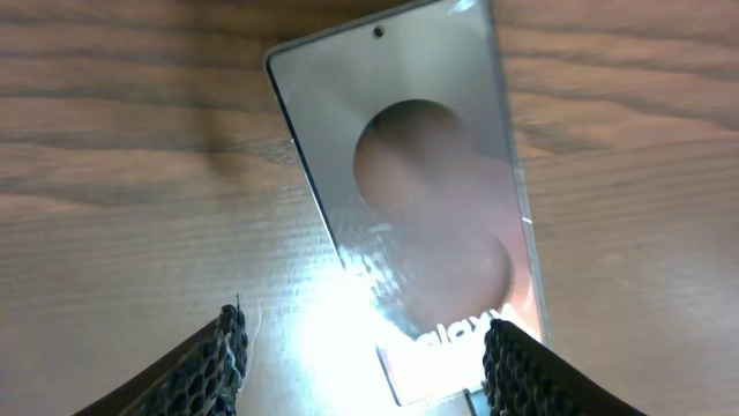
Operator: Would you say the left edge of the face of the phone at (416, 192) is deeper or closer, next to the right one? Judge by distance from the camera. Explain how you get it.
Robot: Normal (right, down, forward): [0.13, 0.31, -0.94]
Result: Closer
